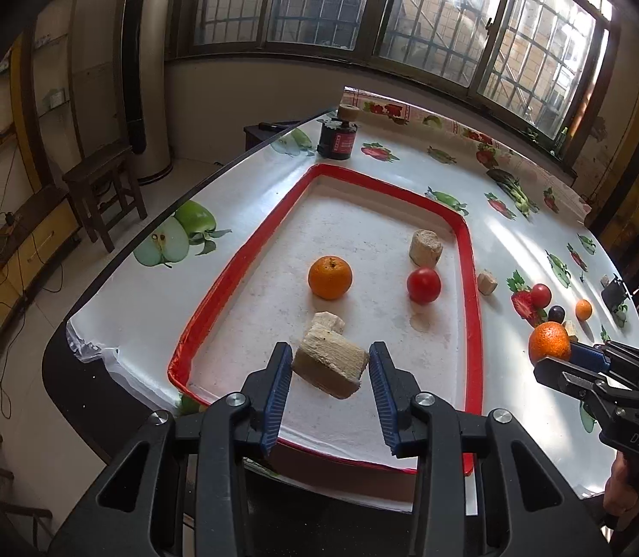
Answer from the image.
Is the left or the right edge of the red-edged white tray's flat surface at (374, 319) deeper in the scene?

the right edge

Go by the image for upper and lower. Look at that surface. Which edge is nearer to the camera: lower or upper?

the lower edge

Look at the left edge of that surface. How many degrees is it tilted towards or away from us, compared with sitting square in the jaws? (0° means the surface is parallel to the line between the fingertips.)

towards us by 10°

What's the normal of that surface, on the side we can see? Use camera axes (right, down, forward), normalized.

(0.15, -0.63, -0.76)

